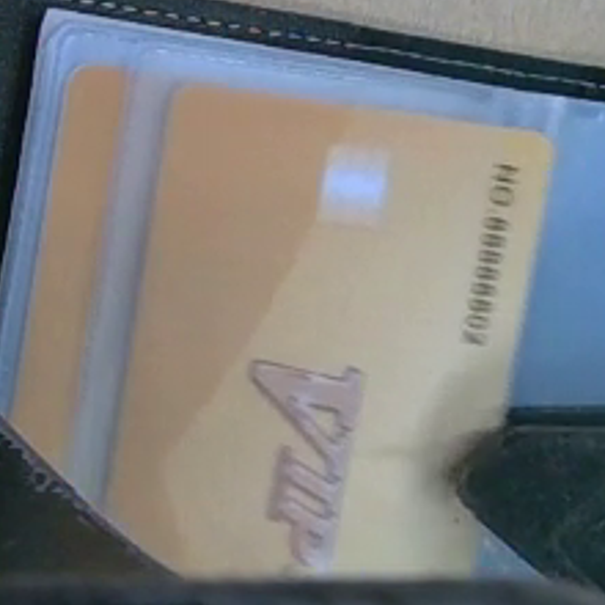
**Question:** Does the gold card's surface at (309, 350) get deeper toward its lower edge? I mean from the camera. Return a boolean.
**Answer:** true

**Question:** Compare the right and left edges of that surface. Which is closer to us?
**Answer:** the left edge

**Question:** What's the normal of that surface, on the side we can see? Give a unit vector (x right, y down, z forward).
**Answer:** (0.42, 0.21, -0.88)

